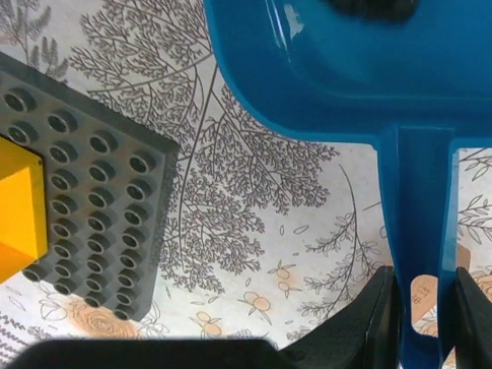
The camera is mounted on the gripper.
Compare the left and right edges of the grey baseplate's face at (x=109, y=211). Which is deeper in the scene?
The left edge
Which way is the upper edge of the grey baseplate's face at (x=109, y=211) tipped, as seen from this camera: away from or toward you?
Toward me
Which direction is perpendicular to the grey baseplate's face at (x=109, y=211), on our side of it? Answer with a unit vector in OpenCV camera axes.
x=-0.45, y=0.54, z=-0.72
